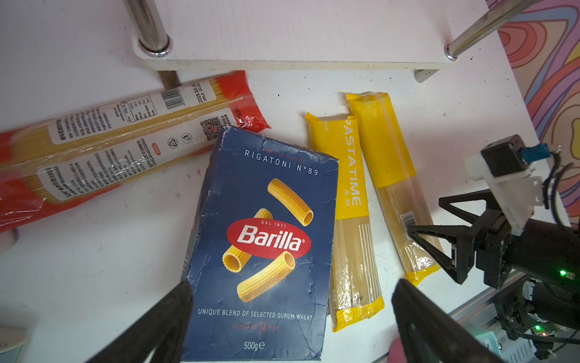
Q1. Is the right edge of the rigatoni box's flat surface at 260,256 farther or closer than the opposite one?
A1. farther

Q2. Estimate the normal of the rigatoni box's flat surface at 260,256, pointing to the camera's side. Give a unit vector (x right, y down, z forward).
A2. x=0.31, y=-0.20, z=-0.93

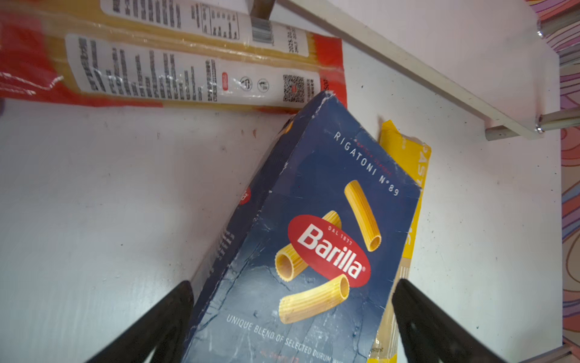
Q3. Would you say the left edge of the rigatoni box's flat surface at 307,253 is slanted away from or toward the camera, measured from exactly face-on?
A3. toward

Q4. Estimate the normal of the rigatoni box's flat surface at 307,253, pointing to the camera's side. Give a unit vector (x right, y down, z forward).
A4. x=0.42, y=-0.04, z=-0.90

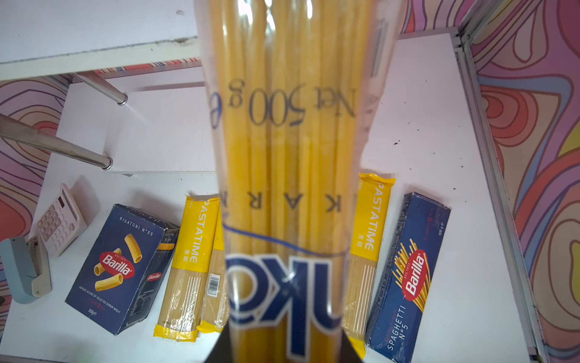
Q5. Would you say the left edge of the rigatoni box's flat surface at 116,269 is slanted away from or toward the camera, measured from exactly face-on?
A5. away

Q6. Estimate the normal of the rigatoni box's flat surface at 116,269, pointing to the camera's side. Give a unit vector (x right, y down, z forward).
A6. x=-0.08, y=-0.26, z=-0.96

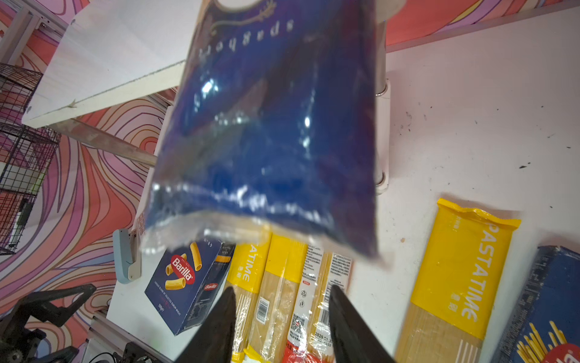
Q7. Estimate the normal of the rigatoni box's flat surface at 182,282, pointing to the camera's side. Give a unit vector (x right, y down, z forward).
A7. x=-0.36, y=-0.31, z=-0.88

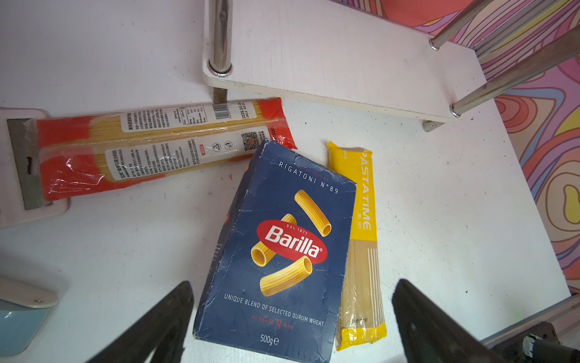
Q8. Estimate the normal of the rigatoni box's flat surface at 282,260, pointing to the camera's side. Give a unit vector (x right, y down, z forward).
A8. x=0.36, y=-0.29, z=-0.89

